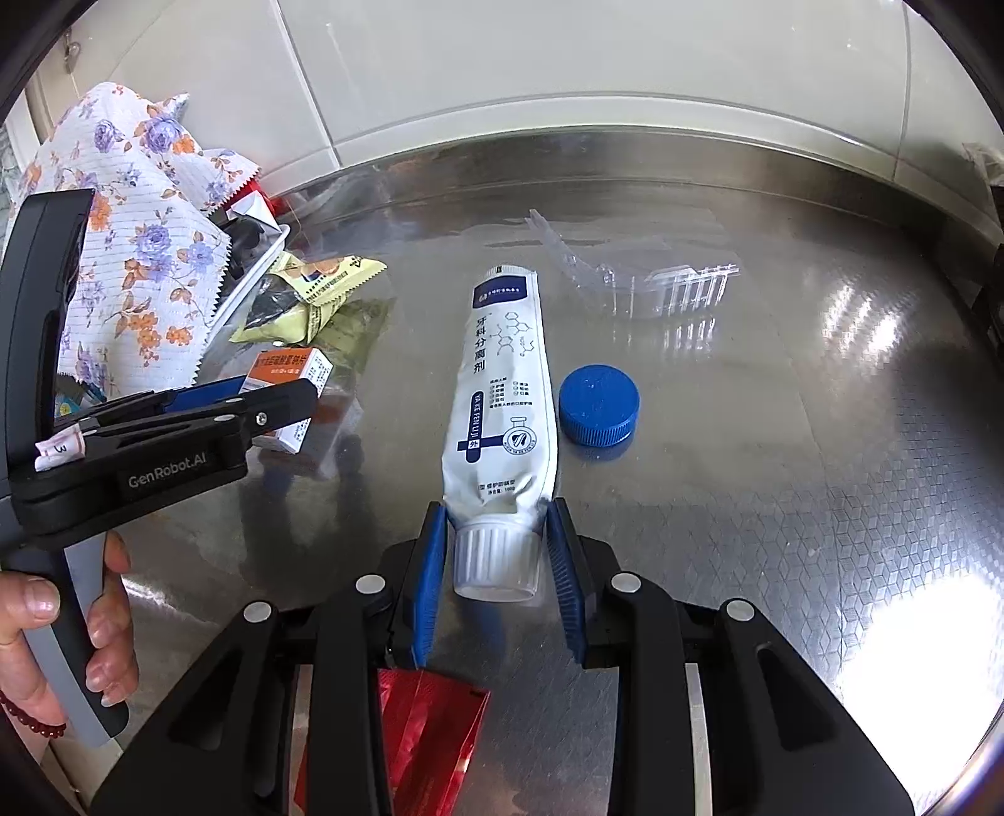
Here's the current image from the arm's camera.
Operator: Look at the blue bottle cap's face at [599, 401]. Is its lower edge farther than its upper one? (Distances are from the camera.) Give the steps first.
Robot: Normal (right, down, forward): (-0.15, -0.54, -0.83)
Result: no
